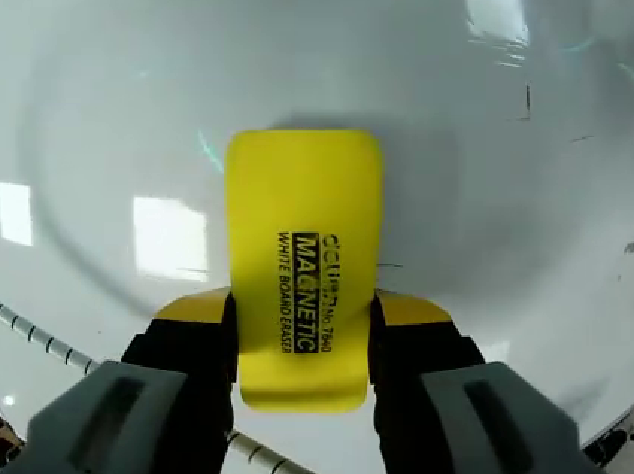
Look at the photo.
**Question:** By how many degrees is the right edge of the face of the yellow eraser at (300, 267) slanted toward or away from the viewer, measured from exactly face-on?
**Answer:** 0 degrees

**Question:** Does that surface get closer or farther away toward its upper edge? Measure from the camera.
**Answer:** closer

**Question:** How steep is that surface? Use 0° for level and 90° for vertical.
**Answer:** 2 degrees

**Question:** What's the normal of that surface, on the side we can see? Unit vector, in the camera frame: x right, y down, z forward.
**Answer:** x=0.05, y=0.21, z=-0.98

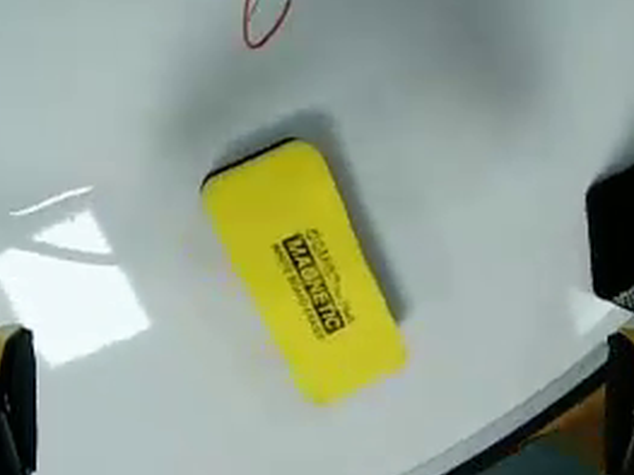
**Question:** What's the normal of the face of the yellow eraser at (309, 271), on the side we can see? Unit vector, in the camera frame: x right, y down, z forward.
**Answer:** x=0.20, y=0.24, z=-0.95

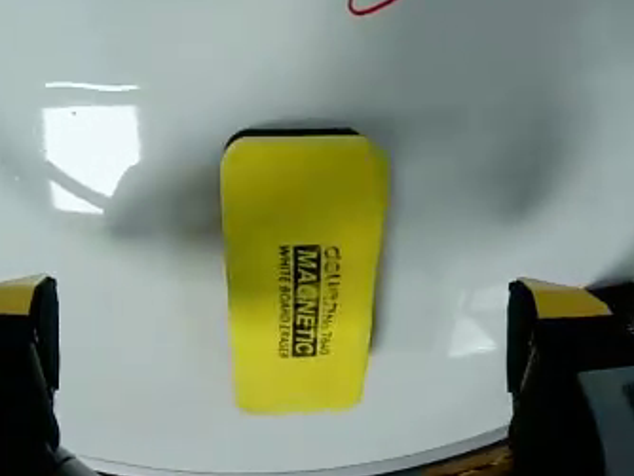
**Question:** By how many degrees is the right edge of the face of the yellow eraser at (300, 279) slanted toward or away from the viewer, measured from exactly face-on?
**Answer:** 6 degrees away from the viewer

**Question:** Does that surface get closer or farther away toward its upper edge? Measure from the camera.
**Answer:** closer

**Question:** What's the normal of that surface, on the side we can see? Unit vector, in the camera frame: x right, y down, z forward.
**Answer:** x=0.13, y=0.38, z=-0.92

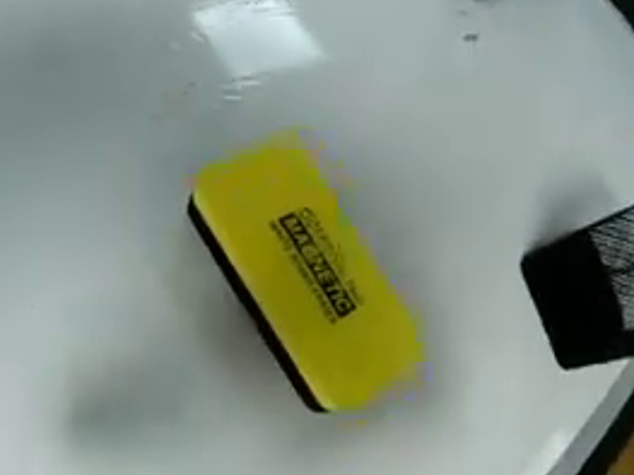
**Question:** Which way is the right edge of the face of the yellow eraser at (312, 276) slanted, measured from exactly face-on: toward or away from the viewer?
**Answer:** away from the viewer

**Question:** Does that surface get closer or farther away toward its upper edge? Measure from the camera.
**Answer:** farther away

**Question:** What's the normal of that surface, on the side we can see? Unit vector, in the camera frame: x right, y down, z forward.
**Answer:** x=0.32, y=-0.34, z=-0.88

